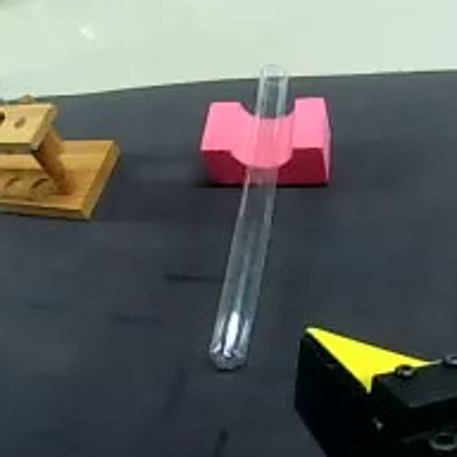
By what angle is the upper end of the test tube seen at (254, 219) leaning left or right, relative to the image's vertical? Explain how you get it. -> Ends: upper (278, 66); lower (222, 370)
Result: Right by 10 degrees
